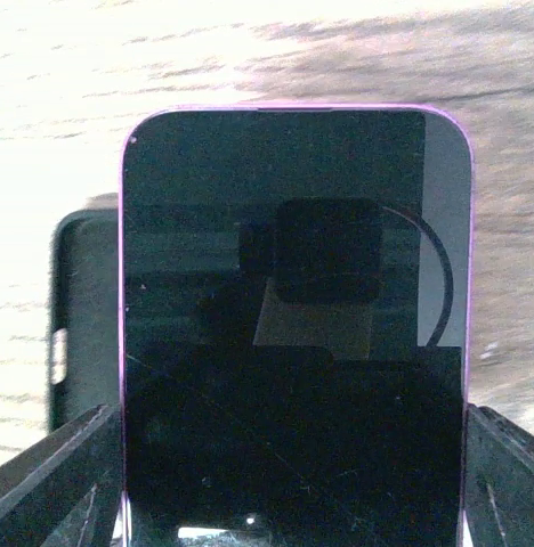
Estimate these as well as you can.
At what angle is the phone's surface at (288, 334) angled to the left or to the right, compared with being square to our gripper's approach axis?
To the left by 2°.
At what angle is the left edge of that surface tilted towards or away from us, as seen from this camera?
Away from us by 2°.
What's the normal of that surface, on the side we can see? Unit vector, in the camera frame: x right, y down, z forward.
(-0.08, 0.02, -1.00)
